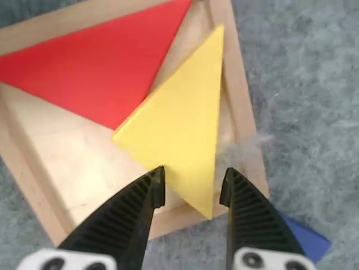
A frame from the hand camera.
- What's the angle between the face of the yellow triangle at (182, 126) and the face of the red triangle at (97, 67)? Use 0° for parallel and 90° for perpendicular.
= 3°.
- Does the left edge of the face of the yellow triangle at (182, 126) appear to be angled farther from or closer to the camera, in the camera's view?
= Closer.
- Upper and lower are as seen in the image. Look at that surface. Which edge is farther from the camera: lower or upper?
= Lower.
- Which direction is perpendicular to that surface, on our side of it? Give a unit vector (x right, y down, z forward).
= [0.15, 0.31, -0.94]
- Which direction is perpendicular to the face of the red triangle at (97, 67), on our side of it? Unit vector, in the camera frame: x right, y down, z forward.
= [0.11, 0.29, -0.95]
